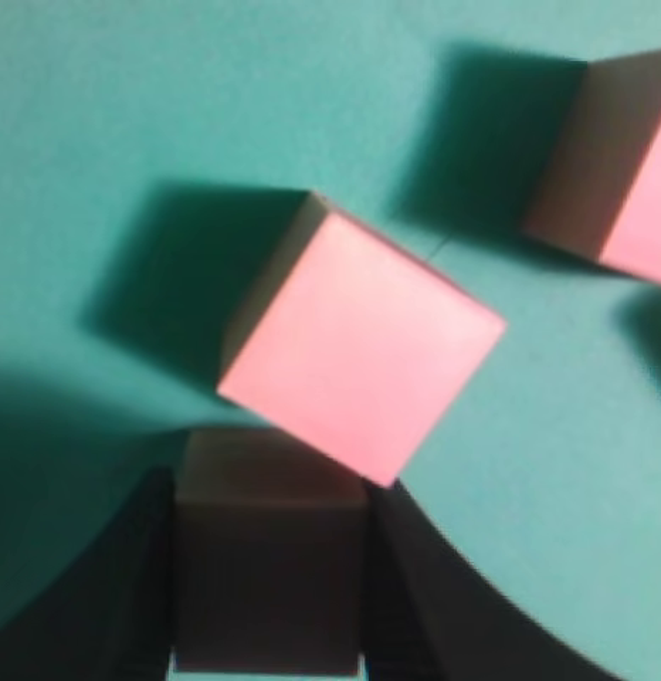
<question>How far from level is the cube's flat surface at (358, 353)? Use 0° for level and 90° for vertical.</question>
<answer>2 deg.</answer>
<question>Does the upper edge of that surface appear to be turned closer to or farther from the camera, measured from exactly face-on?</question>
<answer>Closer to the camera.</answer>
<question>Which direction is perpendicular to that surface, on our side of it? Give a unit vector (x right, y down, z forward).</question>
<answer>x=0.08, y=0.30, z=-0.95</answer>
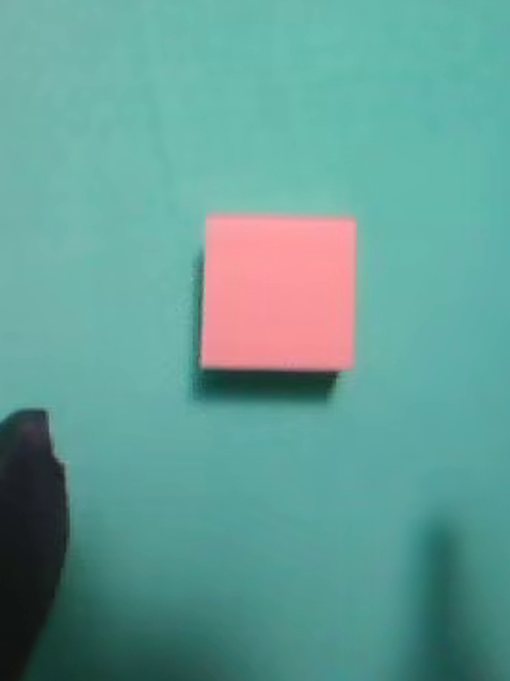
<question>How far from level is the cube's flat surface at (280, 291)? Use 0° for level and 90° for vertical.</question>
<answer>1 deg.</answer>
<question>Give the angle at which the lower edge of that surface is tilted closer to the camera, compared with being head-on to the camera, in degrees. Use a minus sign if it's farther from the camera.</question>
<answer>0</answer>
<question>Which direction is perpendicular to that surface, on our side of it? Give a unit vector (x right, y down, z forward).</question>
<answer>x=-0.02, y=0.05, z=-1.00</answer>
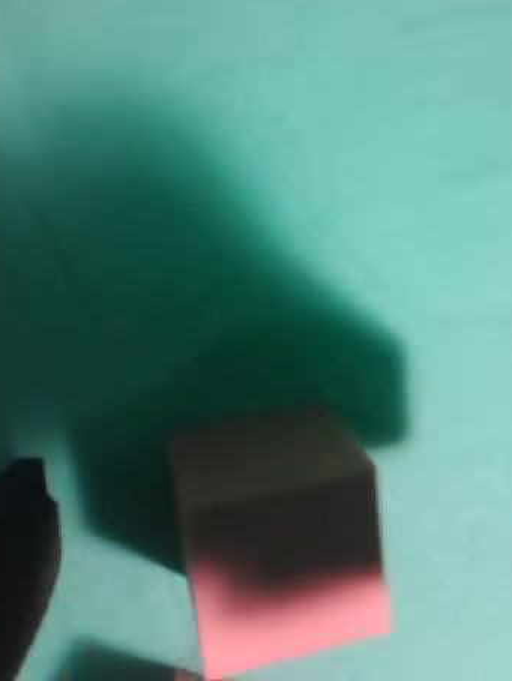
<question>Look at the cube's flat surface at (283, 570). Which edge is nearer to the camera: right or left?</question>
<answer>The left edge.</answer>
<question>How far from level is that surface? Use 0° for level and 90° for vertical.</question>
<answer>0 deg.</answer>
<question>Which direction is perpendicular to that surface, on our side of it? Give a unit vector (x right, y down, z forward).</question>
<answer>x=0.21, y=0.25, z=-0.95</answer>
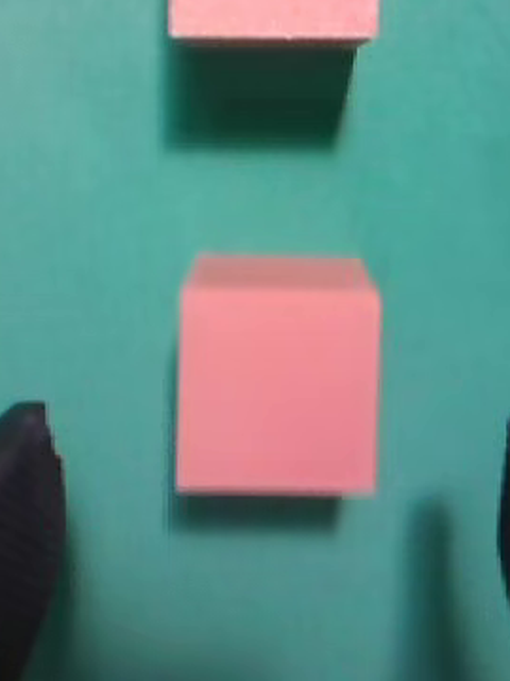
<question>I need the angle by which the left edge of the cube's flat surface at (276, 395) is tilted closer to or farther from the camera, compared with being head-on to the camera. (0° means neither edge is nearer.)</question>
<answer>0 deg.</answer>
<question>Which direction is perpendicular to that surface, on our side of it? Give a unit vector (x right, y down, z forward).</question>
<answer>x=-0.02, y=0.25, z=-0.97</answer>
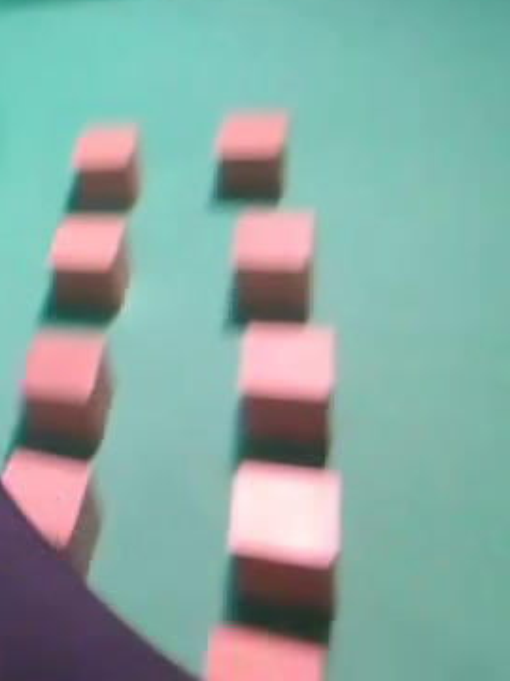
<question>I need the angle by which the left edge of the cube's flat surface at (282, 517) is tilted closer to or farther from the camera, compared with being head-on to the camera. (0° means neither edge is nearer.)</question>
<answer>0 deg.</answer>
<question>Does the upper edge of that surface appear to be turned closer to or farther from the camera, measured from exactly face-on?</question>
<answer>Farther from the camera.</answer>
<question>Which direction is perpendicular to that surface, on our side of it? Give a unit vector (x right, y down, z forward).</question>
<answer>x=-0.03, y=-0.68, z=-0.73</answer>
